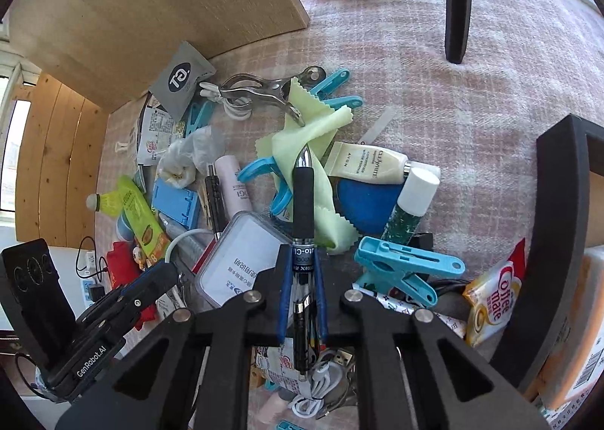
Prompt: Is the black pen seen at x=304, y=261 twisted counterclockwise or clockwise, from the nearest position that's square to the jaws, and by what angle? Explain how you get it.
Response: Ends: upper x=303, y=145; lower x=305, y=375
Axis, lower to upper (right, down, forward): [-0.01, -1.00, 0.02]
Fingers: [0.00, -0.35, 0.94]
Result: 1 deg CCW.

